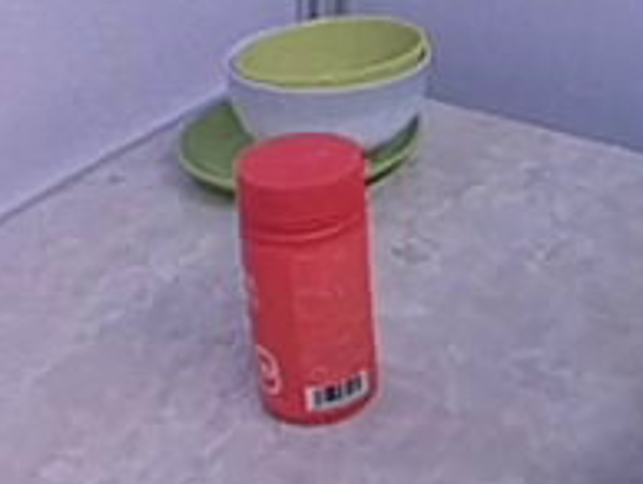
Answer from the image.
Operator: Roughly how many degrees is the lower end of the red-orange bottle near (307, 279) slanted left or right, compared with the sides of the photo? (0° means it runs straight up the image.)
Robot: right by 6°
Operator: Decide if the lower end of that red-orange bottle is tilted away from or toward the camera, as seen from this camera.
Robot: away from the camera
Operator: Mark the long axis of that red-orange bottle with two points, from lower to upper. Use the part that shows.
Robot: (324, 422) and (295, 135)
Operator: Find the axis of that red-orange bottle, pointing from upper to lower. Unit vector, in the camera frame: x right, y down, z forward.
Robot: (0.09, 0.90, 0.43)
